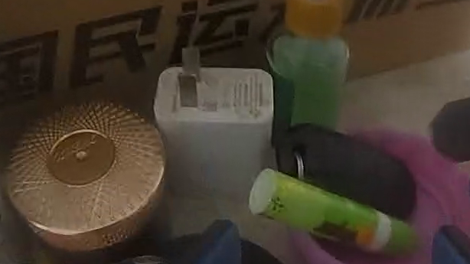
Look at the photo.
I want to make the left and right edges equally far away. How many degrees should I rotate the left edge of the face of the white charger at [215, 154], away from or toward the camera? turn it 2 degrees toward the camera
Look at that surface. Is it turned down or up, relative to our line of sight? down
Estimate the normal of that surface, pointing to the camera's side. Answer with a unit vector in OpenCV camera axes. x=-0.01, y=0.74, z=-0.67
